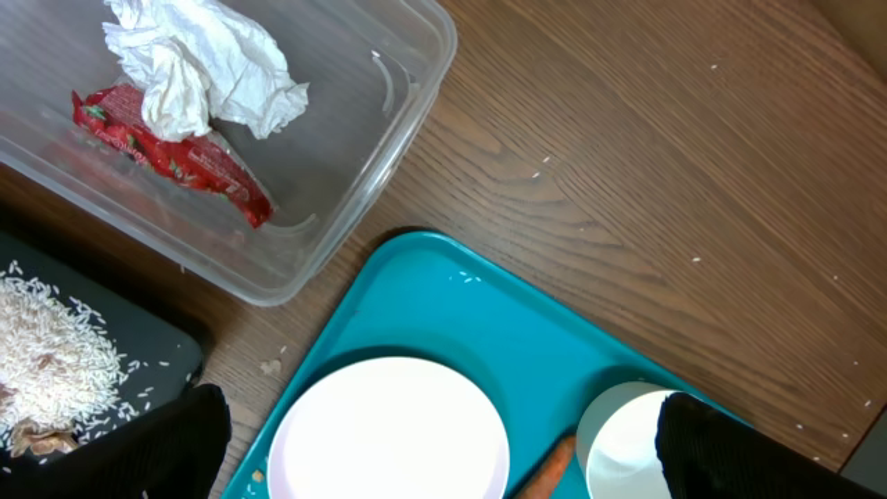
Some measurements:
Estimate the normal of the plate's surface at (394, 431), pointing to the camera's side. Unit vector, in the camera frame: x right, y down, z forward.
x=0.14, y=0.16, z=-0.98
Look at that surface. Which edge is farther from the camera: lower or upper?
The lower edge.
